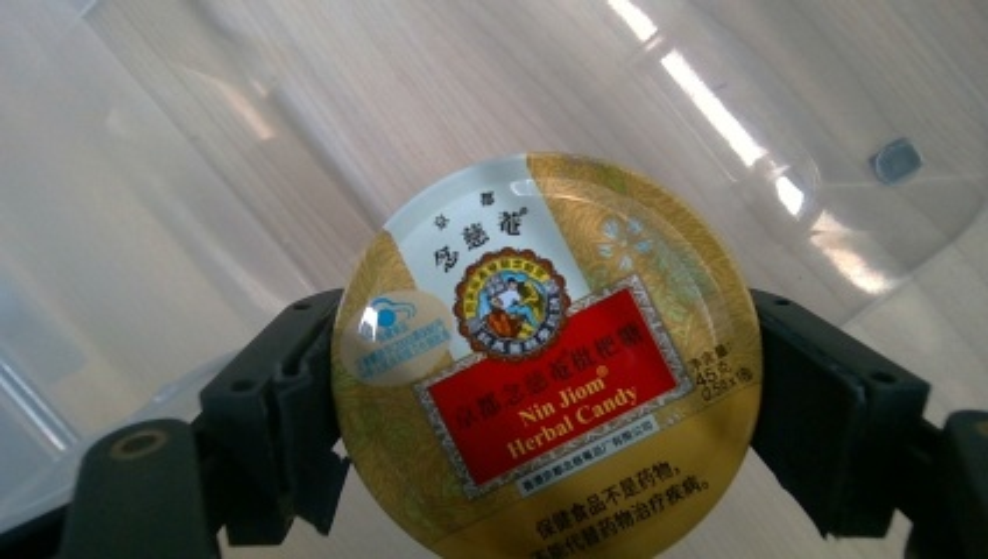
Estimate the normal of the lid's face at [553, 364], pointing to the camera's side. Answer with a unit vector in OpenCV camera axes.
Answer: x=-0.02, y=0.01, z=-1.00
